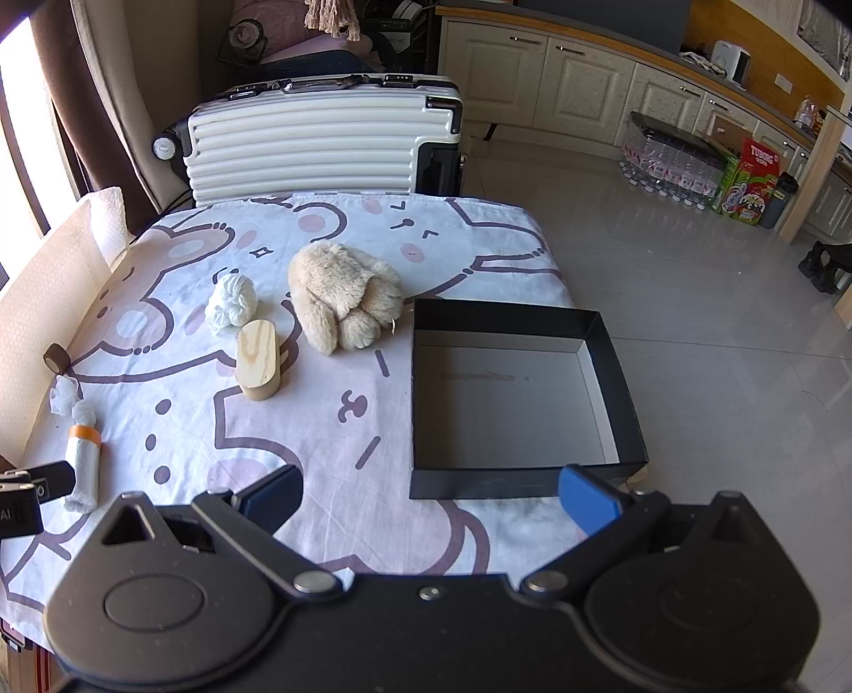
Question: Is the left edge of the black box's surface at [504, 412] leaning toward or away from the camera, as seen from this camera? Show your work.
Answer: Normal (right, down, forward): [0.07, -0.63, -0.77]
Result: Toward

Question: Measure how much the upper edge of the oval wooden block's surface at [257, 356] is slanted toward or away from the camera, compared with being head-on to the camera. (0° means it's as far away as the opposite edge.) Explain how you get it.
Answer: Normal (right, down, forward): [0.06, -0.64, -0.76]
Result: Away by 40 degrees

